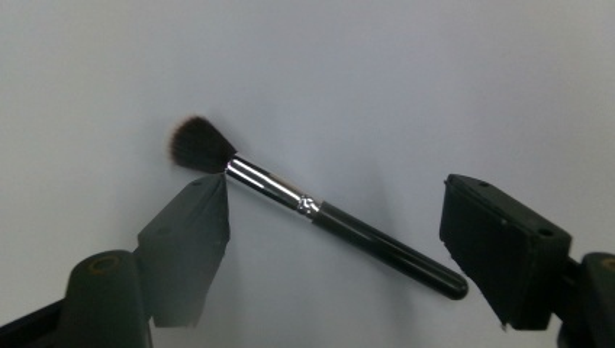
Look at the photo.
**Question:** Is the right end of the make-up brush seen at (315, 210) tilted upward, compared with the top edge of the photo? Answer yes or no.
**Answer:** no

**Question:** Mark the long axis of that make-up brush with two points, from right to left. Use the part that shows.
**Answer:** (467, 293) and (174, 133)

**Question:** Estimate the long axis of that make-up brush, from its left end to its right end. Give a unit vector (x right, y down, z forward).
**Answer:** (0.88, 0.47, -0.08)

